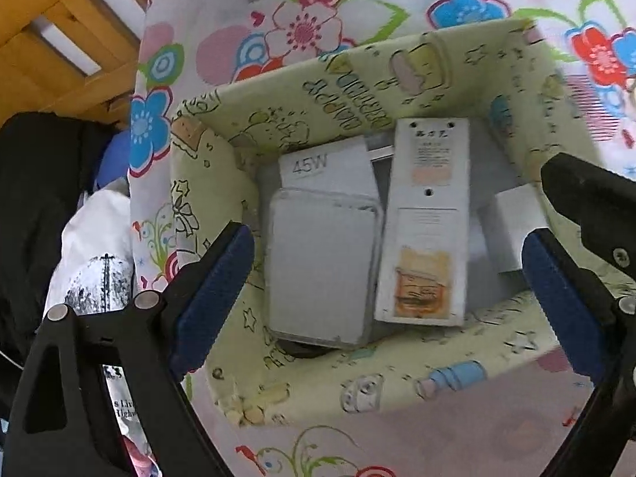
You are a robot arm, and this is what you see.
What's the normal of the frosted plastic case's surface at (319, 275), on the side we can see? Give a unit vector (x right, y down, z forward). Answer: (-0.20, 0.17, -0.96)
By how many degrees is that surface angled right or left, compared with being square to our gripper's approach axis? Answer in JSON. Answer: {"direction": "left", "degrees": 2}
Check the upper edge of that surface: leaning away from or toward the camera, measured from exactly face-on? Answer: toward
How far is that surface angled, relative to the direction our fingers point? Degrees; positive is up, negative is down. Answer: 23
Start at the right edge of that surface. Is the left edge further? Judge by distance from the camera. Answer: yes
